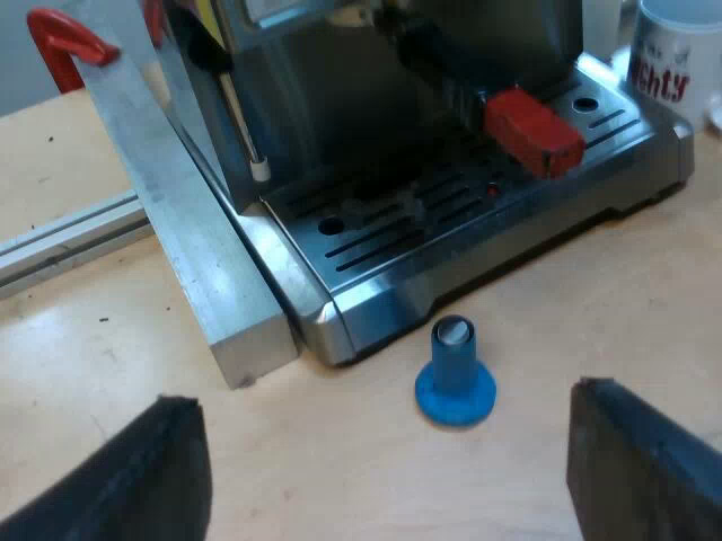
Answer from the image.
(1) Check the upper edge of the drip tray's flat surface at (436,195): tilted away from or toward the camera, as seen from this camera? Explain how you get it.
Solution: Normal (right, down, forward): x=-0.13, y=-0.66, z=-0.74
Result: away
